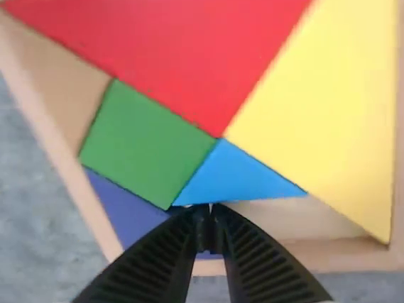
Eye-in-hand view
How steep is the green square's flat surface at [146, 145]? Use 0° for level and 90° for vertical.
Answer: 2 degrees
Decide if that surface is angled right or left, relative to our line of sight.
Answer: Left
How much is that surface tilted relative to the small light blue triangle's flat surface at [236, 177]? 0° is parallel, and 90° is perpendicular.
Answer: 2 degrees
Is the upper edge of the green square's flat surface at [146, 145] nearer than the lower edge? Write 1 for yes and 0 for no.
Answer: 1
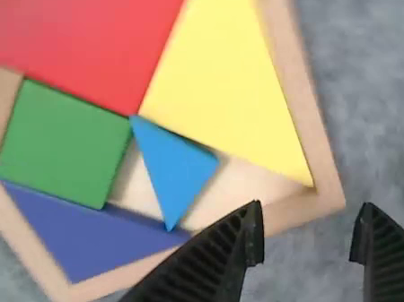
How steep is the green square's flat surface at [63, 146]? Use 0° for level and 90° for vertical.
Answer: 1 degree
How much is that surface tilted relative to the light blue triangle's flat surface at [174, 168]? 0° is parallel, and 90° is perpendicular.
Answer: 1 degree
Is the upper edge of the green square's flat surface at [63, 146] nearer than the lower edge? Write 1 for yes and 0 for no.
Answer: 1
